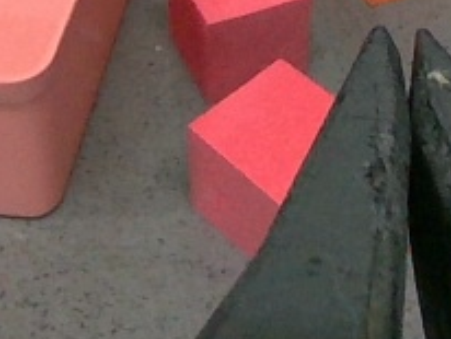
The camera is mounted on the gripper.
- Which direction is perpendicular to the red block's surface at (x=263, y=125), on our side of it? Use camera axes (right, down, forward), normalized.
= x=-0.01, y=-0.62, z=-0.79
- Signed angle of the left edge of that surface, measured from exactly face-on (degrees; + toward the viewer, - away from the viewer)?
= 2
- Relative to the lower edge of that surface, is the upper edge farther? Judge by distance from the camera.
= yes
